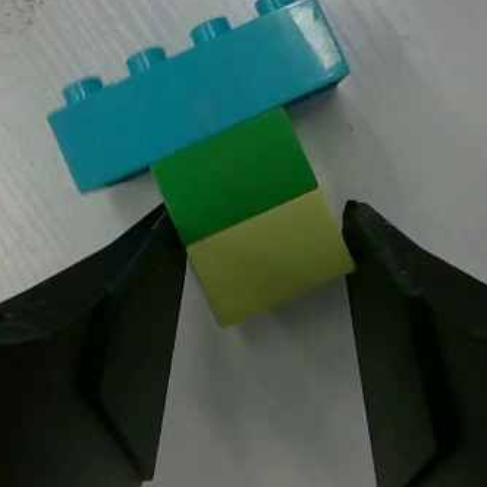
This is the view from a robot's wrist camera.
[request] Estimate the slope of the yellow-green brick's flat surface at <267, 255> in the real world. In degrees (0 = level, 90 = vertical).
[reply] 0°.
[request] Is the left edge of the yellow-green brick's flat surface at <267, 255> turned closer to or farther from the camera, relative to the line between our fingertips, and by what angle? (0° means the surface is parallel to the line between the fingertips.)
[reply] 1° farther.
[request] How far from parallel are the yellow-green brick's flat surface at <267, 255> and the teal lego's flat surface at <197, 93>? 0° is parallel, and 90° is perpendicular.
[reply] 1°.
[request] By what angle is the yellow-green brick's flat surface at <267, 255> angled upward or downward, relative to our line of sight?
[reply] 12° down.
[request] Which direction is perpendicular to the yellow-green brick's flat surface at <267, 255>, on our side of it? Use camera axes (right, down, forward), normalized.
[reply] (-0.08, 0.18, -0.98)
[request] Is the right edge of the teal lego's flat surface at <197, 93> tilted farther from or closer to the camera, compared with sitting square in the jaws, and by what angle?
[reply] 2° closer.
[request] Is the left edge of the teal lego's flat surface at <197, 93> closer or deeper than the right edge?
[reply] Deeper.
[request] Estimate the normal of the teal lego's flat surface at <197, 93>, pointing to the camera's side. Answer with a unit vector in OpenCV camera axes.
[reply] (-0.09, 0.19, -0.98)
